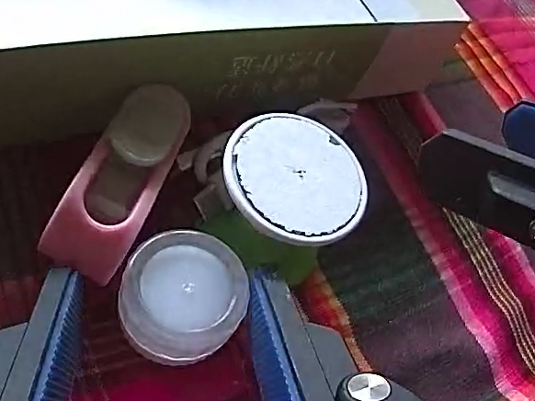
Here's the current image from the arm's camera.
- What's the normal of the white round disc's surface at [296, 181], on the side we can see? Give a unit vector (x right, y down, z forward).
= (0.30, -0.51, -0.81)
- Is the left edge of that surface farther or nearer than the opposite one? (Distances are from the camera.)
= Nearer.
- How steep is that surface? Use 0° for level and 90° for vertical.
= 1°.
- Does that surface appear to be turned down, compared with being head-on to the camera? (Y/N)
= N
